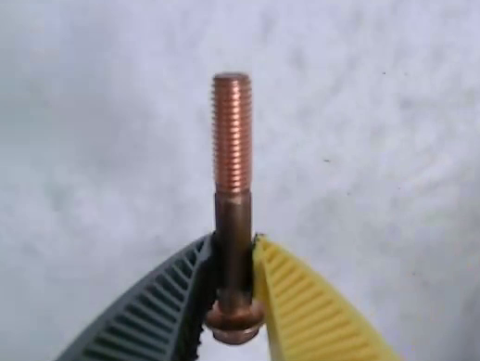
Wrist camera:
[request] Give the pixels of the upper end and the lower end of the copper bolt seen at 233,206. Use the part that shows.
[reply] 230,73 and 237,343
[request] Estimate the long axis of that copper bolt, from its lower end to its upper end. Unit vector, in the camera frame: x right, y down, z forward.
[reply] [-0.02, -0.93, -0.36]
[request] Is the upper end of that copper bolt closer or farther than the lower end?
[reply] Closer.
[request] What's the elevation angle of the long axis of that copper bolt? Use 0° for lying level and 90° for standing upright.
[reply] 3 deg.
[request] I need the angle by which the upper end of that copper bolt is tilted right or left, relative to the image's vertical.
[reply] Left by 2 deg.
